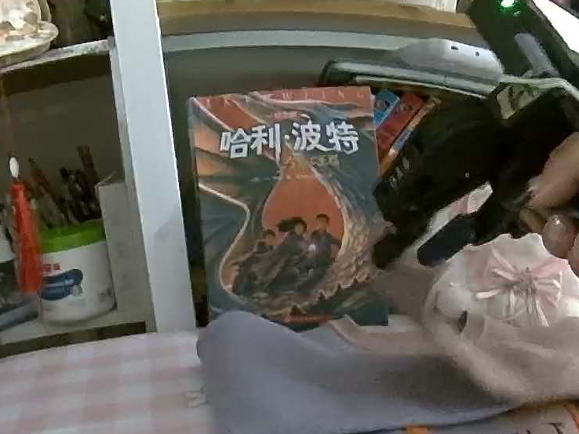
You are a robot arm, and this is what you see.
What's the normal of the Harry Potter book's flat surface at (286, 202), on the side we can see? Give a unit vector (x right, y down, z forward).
(-0.04, -0.09, -1.00)
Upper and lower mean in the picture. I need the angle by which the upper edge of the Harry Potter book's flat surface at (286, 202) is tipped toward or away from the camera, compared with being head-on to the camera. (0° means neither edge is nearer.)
Away by 6°.
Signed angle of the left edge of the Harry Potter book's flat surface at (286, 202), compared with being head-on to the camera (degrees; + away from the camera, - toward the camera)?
3
